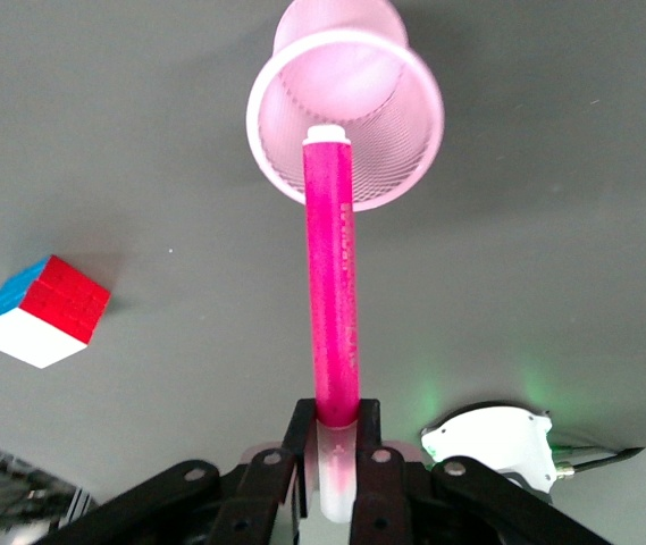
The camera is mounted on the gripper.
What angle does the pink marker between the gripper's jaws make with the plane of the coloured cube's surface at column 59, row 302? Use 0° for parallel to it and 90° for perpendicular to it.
27 deg
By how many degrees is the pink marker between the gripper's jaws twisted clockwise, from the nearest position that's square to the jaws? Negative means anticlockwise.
0
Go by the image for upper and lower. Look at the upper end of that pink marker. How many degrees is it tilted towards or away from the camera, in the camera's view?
towards by 15 deg
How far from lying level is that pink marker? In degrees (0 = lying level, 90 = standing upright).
32 deg
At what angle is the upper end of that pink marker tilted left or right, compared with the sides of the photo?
left by 2 deg
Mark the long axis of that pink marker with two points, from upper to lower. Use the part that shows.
column 326, row 125 and column 337, row 427
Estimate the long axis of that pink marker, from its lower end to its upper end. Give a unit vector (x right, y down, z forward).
(-0.04, -0.97, -0.23)
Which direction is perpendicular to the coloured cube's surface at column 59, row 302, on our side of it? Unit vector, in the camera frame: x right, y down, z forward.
(0.82, -0.39, -0.42)
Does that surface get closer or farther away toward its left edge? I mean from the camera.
closer
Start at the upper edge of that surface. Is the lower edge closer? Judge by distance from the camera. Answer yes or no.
yes
